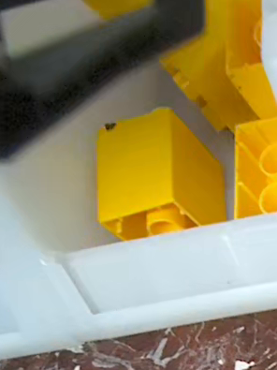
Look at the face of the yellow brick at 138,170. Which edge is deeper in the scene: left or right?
The left edge
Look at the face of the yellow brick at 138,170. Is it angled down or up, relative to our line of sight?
Up
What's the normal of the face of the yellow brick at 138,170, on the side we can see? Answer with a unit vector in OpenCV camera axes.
(-0.58, -0.51, -0.64)
